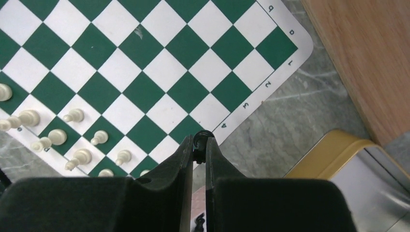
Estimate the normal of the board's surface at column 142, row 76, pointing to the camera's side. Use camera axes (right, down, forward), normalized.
[0.05, 0.21, -0.98]
